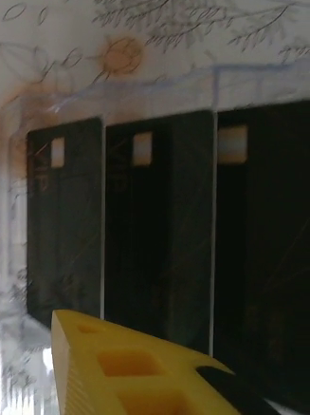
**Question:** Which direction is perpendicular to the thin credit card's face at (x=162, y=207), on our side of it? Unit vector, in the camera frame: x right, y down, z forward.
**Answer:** (-0.56, 0.06, -0.83)

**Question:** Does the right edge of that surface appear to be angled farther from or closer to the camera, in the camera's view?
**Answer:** closer to the camera

